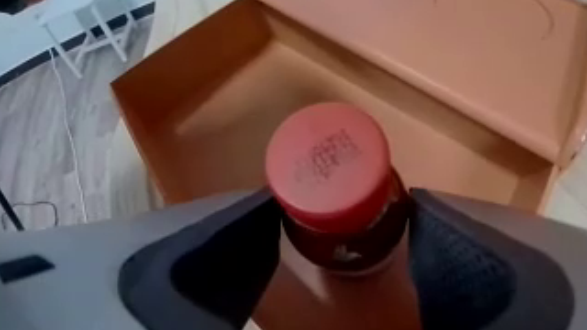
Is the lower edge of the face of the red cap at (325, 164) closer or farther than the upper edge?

Closer.

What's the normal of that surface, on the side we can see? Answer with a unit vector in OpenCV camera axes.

(-0.21, -0.30, -0.93)

